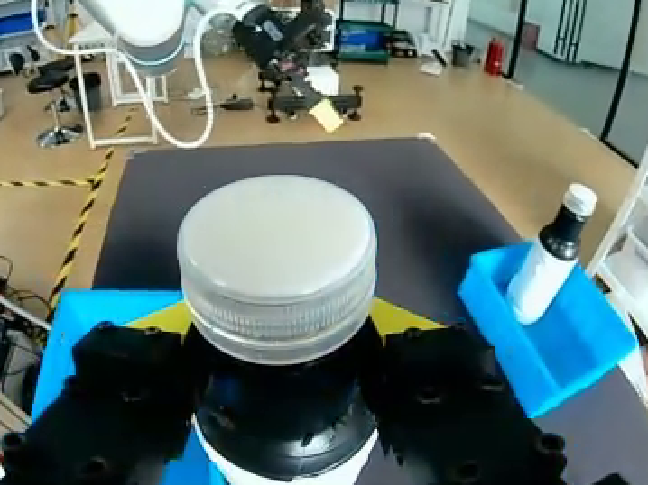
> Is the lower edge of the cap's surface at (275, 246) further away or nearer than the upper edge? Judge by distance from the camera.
Nearer
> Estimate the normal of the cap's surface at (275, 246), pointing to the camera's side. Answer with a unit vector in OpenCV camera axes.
x=0.05, y=-0.67, z=-0.74
